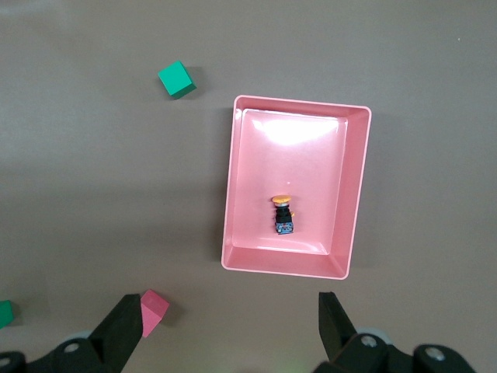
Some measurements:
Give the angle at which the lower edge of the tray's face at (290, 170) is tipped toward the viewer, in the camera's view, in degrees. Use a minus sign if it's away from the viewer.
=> -6
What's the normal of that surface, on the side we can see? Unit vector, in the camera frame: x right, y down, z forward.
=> x=-0.05, y=0.16, z=-0.99
